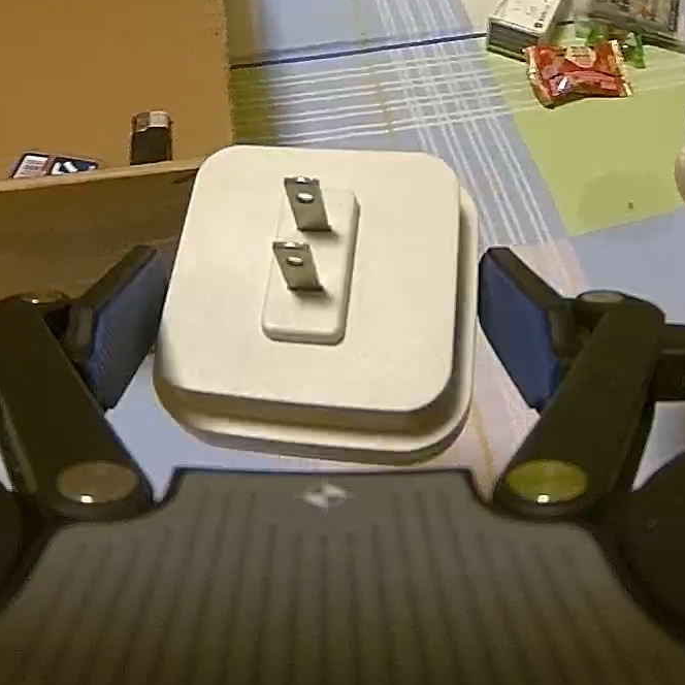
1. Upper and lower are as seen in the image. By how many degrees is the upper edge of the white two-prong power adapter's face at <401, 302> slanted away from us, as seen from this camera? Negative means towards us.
26
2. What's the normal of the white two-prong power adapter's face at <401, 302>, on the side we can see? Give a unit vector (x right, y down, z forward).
x=-0.05, y=-0.39, z=-0.92
